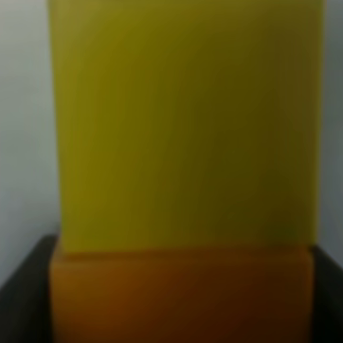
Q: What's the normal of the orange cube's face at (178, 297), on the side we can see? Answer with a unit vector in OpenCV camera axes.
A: [0.07, 0.22, -0.97]
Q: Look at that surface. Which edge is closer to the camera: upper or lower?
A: The upper edge
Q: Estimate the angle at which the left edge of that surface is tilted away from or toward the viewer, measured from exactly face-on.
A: 5 degrees toward the viewer
